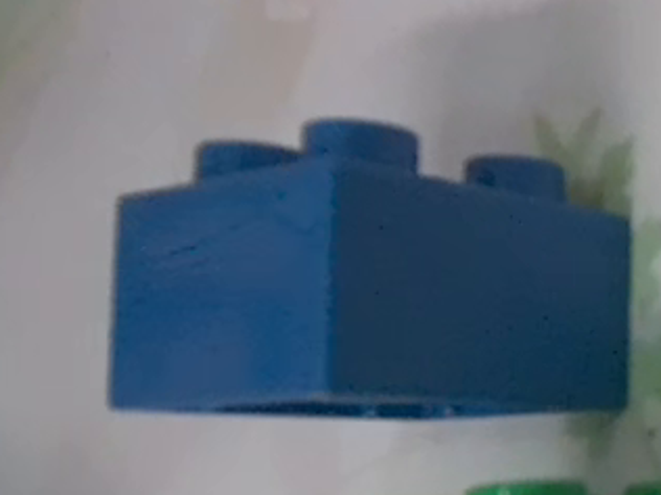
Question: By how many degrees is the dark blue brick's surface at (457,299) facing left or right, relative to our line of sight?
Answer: right by 29 deg

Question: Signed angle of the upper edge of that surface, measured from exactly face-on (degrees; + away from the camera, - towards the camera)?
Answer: 5

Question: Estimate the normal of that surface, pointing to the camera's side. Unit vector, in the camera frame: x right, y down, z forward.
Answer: (0.42, -0.10, -0.90)

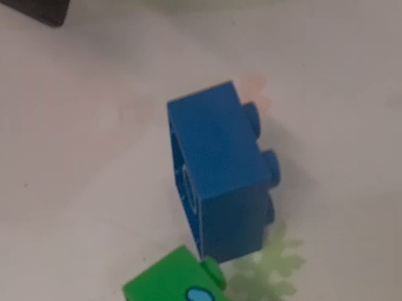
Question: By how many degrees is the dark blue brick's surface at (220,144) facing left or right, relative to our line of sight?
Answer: left by 4 deg

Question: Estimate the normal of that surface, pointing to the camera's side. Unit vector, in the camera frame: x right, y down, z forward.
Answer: (-0.08, -0.68, -0.73)

